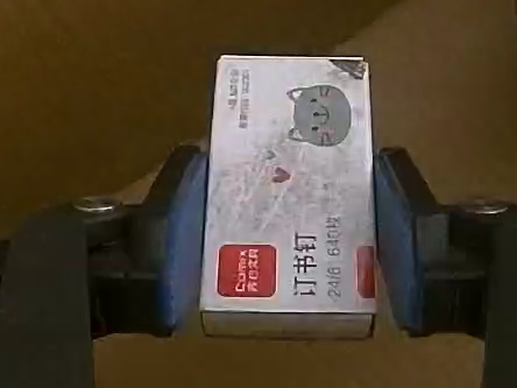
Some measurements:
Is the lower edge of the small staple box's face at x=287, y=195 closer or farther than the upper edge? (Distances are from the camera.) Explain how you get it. Normal (right, down, forward): (-0.03, -0.43, -0.90)
Result: Closer.
